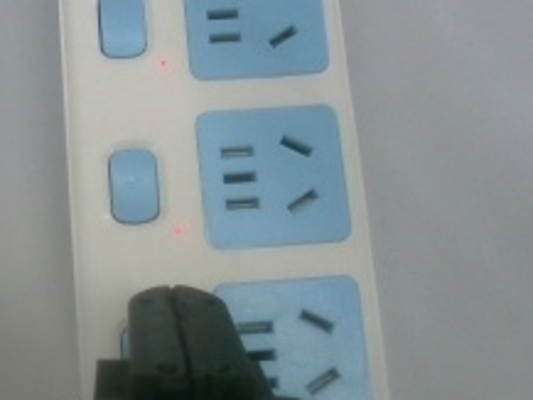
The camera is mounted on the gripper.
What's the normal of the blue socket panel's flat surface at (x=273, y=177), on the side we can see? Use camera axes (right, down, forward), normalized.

(0.22, -0.30, -0.93)

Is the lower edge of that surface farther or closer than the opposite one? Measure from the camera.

closer

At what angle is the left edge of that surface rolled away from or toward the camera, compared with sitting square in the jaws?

2 degrees away from the camera

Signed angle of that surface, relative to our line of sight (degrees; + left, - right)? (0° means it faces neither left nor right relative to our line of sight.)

-14

